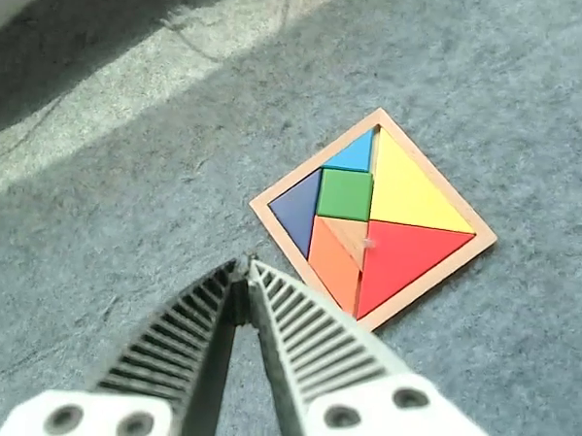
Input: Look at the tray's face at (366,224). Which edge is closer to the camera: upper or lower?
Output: lower
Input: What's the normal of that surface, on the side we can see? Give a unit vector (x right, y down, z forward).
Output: x=-0.12, y=-0.22, z=-0.97
